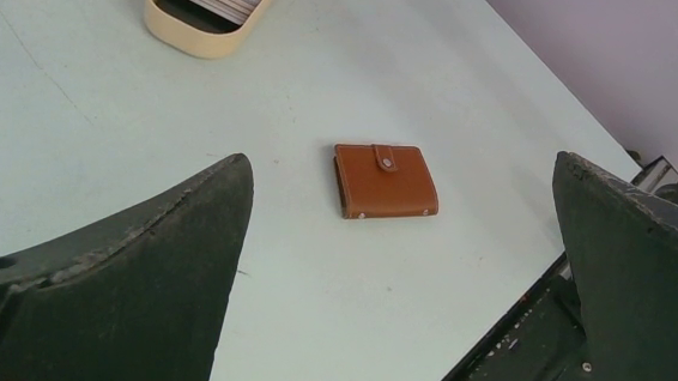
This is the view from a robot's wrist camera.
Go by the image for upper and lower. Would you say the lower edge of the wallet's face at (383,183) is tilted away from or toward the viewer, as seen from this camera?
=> Toward.
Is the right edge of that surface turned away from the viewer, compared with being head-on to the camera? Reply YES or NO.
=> YES
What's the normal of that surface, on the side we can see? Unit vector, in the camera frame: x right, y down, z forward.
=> [0.36, -0.46, -0.81]
